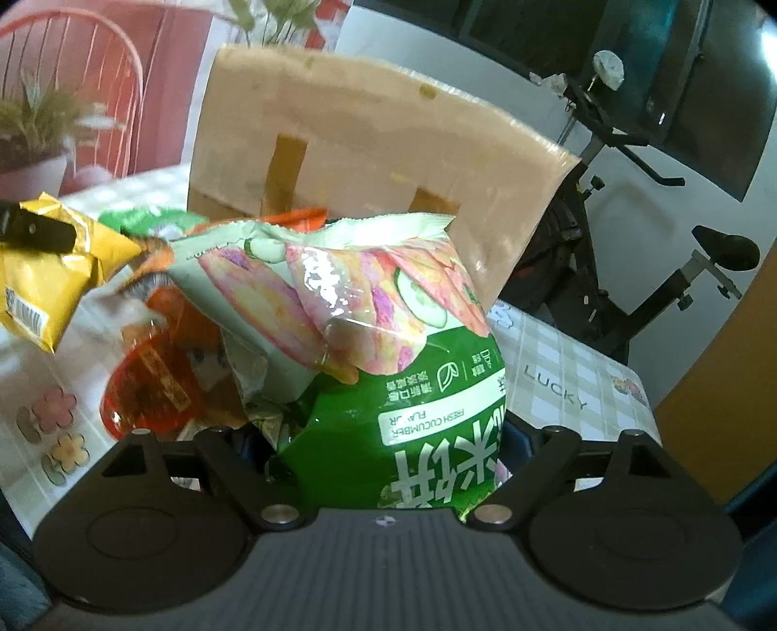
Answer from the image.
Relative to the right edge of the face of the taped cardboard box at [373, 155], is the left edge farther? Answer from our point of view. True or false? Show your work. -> Normal (right, down, forward): [-0.37, 0.41, -0.84]
Result: True
